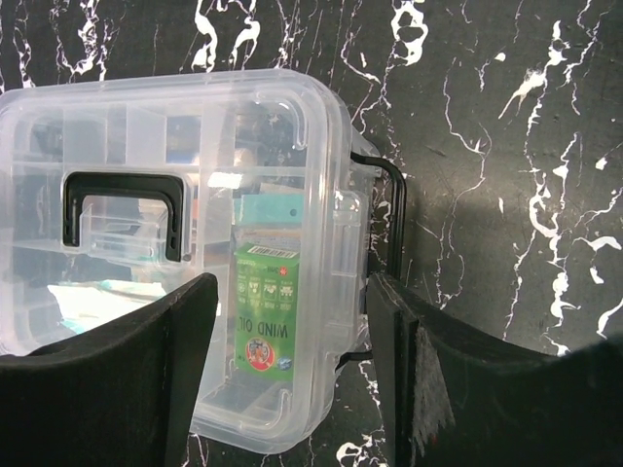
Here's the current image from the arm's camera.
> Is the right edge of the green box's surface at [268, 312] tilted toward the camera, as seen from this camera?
yes
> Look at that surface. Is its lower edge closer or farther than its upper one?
farther
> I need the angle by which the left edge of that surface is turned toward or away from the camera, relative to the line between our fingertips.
20 degrees away
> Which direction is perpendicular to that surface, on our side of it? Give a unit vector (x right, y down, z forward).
(-0.32, 0.08, -0.94)
